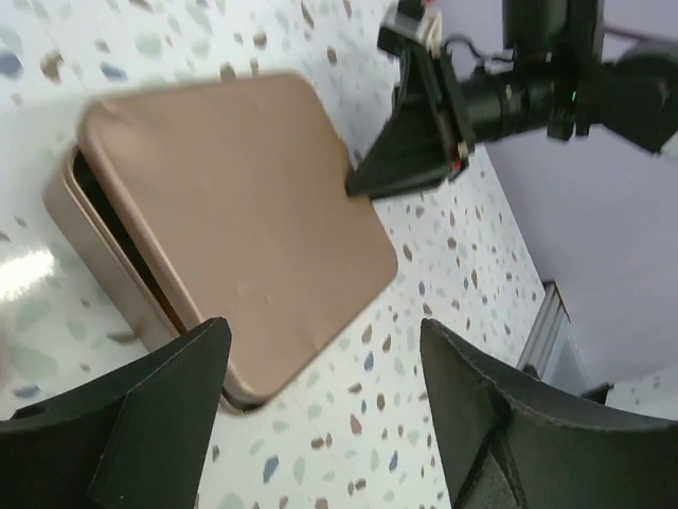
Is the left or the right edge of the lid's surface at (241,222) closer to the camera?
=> left
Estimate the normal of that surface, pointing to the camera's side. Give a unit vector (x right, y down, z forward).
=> x=0.69, y=-0.24, z=-0.68
